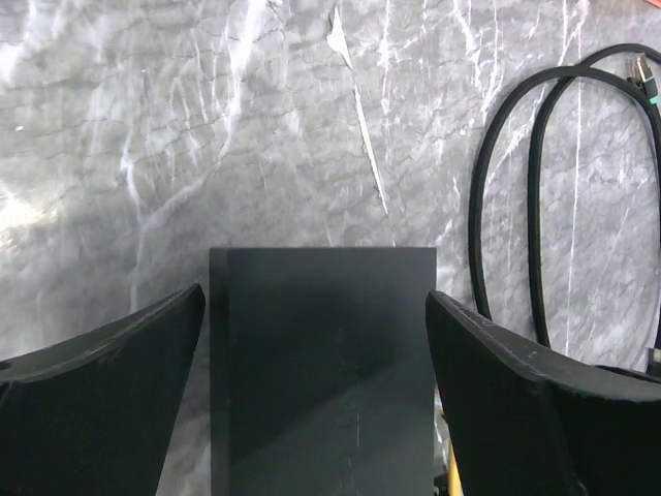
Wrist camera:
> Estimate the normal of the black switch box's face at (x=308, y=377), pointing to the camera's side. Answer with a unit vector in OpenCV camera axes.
[0.53, 0.01, -0.85]
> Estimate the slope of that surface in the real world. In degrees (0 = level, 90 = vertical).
1°
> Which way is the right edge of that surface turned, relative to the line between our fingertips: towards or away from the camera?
away
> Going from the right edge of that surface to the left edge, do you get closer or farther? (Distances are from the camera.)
closer
